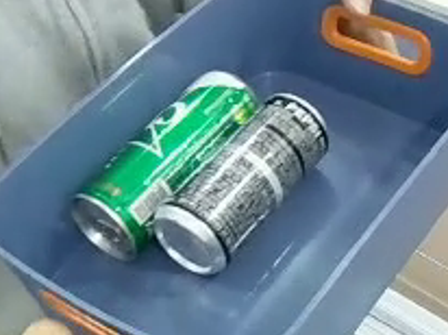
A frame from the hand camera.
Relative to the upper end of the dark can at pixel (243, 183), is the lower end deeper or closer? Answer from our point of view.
closer
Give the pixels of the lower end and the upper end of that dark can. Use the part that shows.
(173, 259) and (314, 109)
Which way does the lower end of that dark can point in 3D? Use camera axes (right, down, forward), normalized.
[-0.60, 0.62, -0.50]
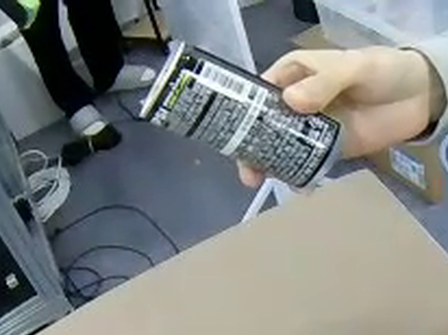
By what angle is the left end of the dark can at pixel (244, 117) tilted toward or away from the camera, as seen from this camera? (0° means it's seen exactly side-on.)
13° toward
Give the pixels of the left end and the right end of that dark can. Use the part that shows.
(156, 72) and (331, 165)
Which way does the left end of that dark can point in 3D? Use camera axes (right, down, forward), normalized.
[-0.86, -0.46, -0.23]
